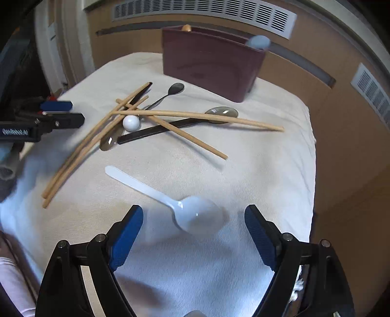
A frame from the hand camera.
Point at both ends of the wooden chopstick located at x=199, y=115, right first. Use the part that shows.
x=284, y=130 and x=113, y=112
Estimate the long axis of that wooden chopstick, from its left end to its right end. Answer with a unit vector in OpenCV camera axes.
[0.99, 0.07, 0.10]
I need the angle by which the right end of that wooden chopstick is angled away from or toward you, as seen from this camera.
away by 8 deg
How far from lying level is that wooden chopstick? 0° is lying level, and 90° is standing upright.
3 deg
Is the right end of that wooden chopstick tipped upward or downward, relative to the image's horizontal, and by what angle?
down by 6 deg
